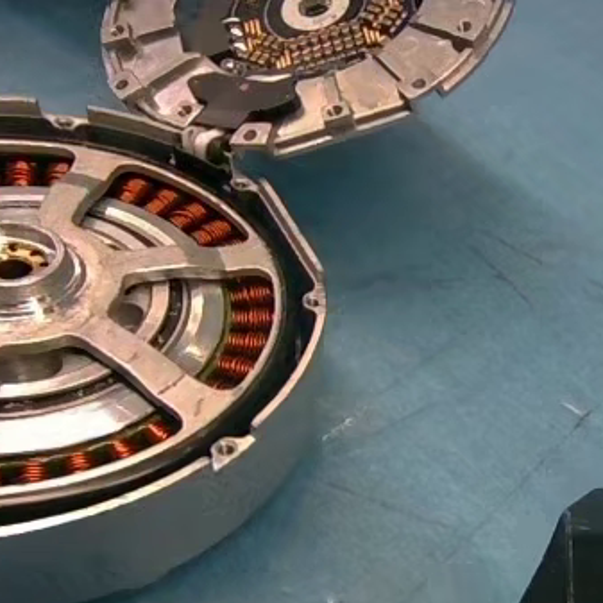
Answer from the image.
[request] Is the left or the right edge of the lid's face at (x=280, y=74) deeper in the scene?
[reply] The left edge
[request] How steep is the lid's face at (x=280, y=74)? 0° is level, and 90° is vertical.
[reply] 19 deg
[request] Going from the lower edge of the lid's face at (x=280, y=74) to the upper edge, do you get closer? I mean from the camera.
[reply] No
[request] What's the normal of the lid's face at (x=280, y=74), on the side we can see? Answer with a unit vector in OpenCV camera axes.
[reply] [-0.27, -0.62, -0.73]
